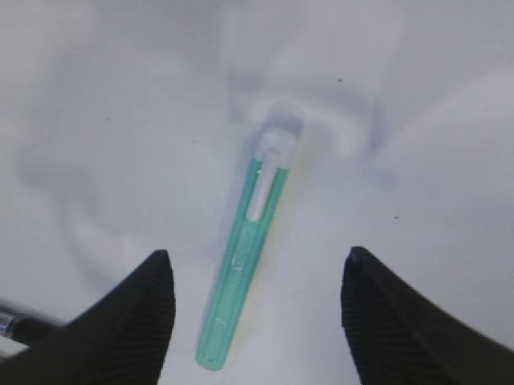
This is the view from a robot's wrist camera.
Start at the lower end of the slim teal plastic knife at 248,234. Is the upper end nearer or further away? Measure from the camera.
Nearer
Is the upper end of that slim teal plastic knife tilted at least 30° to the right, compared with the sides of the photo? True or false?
False
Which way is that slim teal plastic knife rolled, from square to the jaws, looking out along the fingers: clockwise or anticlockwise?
Clockwise
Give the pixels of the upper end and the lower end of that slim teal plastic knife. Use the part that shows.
286,113 and 206,368
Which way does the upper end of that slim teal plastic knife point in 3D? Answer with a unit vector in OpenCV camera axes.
x=0.26, y=-0.85, z=-0.46
